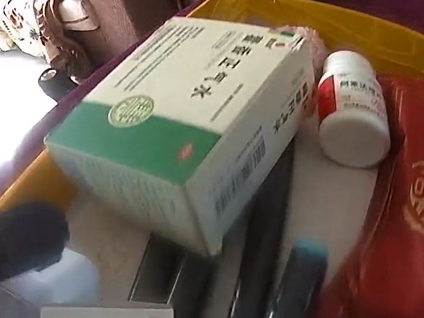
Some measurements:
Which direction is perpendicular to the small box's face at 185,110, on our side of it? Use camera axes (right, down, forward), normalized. x=-0.15, y=-0.68, z=-0.71
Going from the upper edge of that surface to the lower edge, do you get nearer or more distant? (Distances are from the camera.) Nearer
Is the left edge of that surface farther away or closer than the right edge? Farther away
